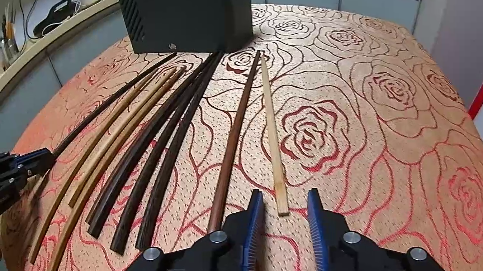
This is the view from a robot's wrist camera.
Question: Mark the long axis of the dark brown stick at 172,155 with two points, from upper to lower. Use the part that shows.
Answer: 216,64 and 142,250

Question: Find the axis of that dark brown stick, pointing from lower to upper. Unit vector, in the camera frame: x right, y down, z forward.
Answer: (0.15, -0.72, 0.68)

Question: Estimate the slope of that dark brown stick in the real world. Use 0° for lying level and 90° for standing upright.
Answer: 0 degrees

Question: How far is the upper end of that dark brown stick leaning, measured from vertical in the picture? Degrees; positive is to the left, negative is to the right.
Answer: -22

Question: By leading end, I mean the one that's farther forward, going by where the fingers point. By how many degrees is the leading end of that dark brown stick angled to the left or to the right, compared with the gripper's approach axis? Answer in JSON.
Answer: {"direction": "right", "degrees": 1}

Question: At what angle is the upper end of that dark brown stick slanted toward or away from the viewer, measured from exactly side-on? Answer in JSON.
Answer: {"direction": "away", "degrees": 40}

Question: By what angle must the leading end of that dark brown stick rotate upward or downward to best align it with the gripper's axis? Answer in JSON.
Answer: {"turn": "down", "degrees": 33}

